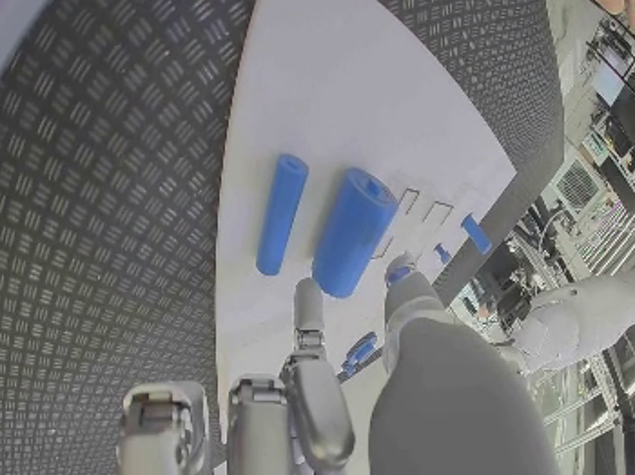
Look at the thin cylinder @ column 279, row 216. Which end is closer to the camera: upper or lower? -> the upper end
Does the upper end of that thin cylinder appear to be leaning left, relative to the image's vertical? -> no
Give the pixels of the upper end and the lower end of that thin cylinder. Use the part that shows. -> column 296, row 157 and column 264, row 274
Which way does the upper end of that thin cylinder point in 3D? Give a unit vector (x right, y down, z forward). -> (0.36, -0.79, -0.50)
